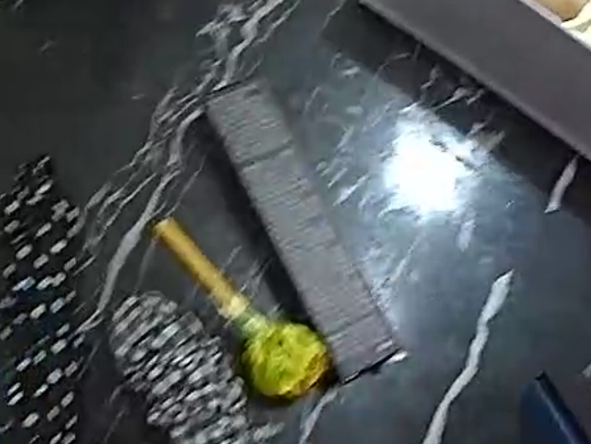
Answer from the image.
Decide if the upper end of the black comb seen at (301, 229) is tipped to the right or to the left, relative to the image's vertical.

Left.

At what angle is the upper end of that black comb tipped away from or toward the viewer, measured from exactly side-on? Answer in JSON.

{"direction": "away", "degrees": 11}

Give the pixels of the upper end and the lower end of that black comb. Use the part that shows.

(232, 85) and (370, 372)

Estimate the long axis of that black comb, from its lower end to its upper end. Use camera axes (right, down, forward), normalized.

[-0.42, -0.88, 0.20]

